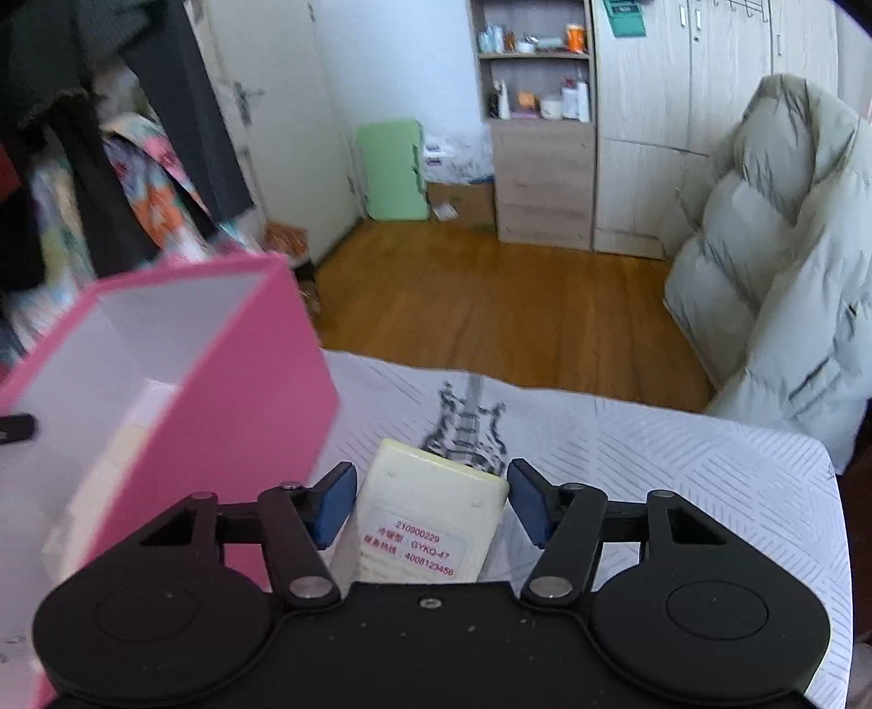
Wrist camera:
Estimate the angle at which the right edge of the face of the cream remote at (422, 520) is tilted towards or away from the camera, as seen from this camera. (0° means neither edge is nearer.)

Towards the camera by 7 degrees.

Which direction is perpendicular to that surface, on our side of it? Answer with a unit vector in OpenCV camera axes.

(-0.10, -0.39, -0.92)

